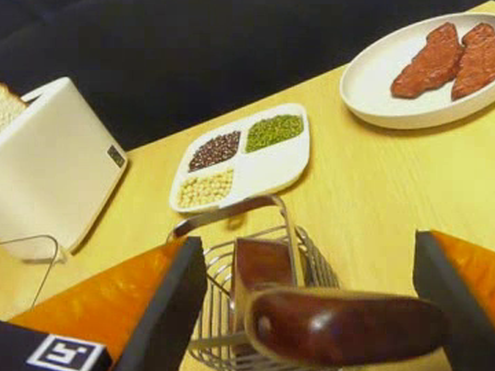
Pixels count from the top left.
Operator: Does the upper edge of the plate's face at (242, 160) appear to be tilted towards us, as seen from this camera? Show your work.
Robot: Normal (right, down, forward): x=-0.47, y=-0.67, z=-0.57
Result: No
